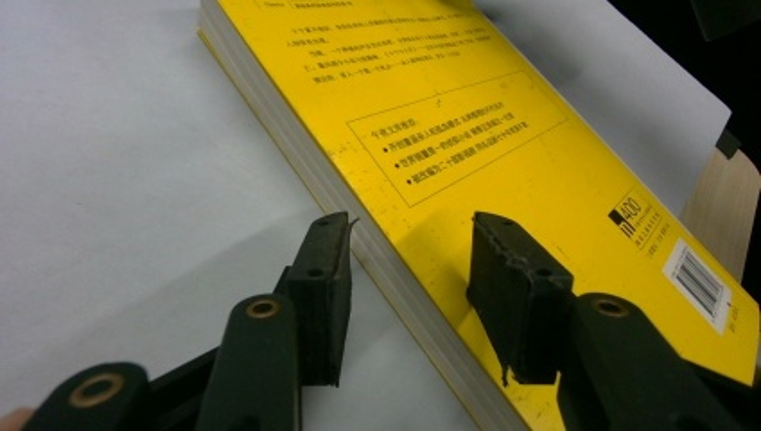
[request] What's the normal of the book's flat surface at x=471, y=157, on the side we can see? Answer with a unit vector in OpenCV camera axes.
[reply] (0.40, -0.46, -0.79)
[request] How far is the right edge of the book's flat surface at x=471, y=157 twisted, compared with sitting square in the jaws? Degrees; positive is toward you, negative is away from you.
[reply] -24
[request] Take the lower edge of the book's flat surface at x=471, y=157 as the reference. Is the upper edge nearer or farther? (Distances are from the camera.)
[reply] farther
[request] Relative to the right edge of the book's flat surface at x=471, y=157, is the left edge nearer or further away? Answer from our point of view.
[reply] nearer
